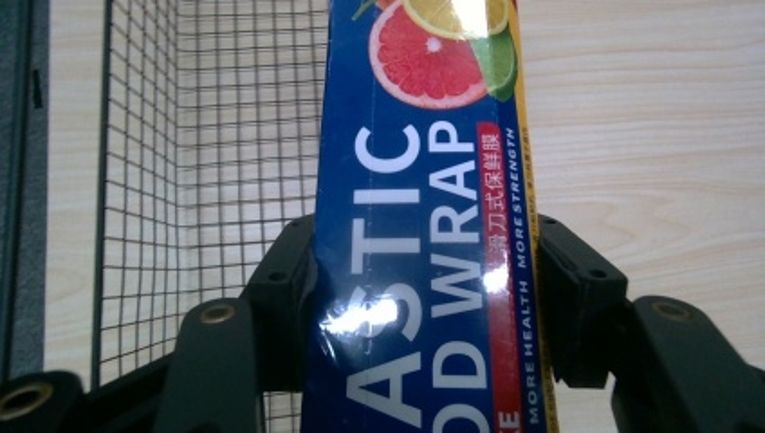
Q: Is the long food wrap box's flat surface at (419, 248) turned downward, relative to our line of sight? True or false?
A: false
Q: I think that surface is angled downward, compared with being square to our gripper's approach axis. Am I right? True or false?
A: false
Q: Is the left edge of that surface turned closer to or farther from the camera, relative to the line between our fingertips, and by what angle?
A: 3° farther from the camera
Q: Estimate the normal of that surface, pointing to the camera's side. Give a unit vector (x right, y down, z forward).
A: (-0.05, -0.30, -0.95)
